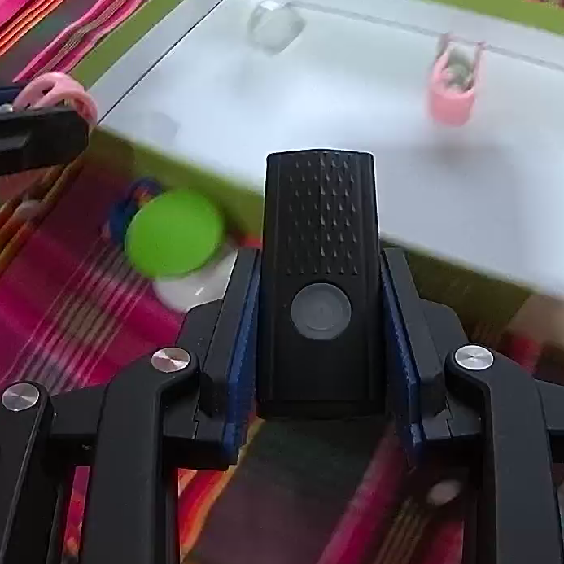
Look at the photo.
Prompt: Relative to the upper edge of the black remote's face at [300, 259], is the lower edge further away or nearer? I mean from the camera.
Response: nearer

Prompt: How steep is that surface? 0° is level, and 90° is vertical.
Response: 9°

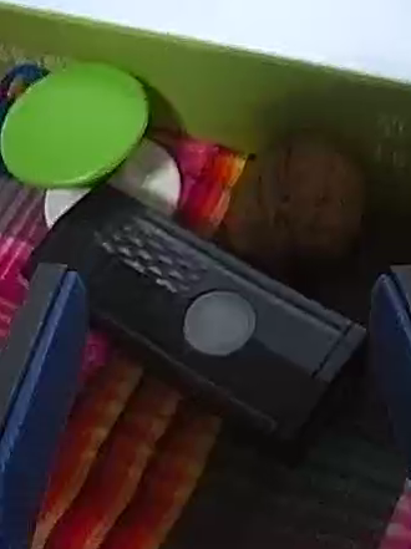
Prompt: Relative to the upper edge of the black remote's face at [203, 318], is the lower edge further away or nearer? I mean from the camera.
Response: nearer

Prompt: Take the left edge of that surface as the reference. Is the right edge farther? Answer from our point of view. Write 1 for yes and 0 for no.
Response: 0

